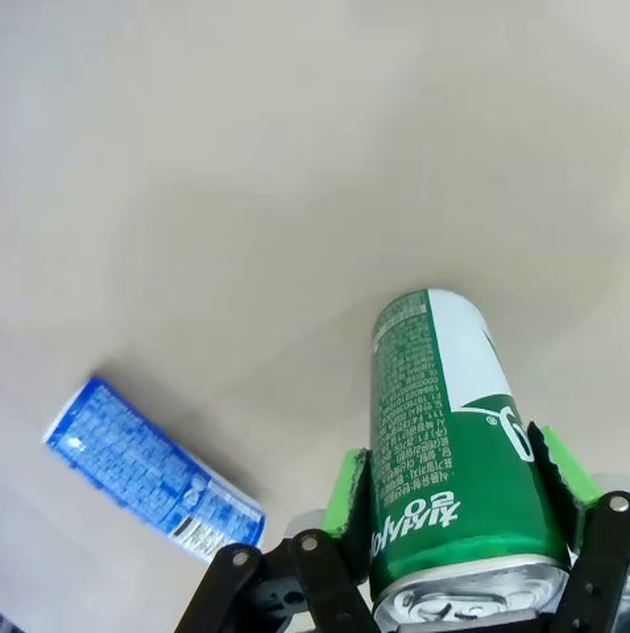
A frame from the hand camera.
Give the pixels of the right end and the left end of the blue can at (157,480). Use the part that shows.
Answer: (258,545) and (63,407)
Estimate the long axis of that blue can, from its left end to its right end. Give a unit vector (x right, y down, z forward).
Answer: x=0.71, y=0.65, z=0.26
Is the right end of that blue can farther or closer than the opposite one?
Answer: Farther
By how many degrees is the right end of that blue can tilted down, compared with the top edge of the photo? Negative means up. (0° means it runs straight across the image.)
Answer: 35
